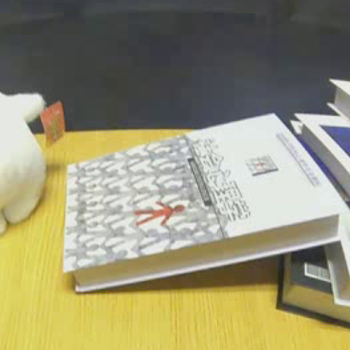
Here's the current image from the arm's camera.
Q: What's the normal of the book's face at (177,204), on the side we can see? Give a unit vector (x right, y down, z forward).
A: [-0.21, -0.77, -0.60]
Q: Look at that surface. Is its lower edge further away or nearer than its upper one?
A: nearer
